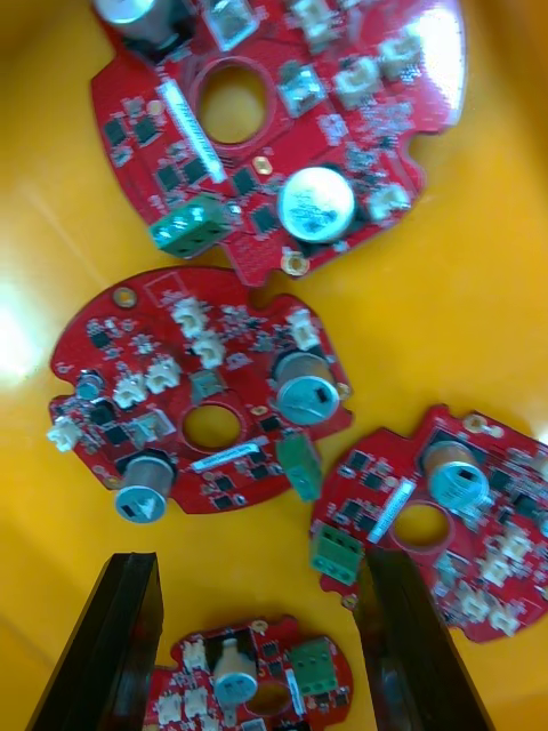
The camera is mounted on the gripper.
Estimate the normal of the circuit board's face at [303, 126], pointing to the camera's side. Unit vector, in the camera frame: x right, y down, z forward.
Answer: x=-0.22, y=0.24, z=-0.94
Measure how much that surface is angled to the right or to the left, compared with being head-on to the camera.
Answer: to the left by 10°
